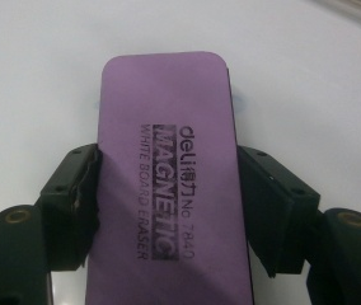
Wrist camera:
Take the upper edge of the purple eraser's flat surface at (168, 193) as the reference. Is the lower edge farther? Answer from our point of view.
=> No
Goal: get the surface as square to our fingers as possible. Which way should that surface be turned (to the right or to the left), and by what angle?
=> Turn it to the right by 8°
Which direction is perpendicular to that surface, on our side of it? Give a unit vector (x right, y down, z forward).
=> [0.03, -0.33, -0.94]
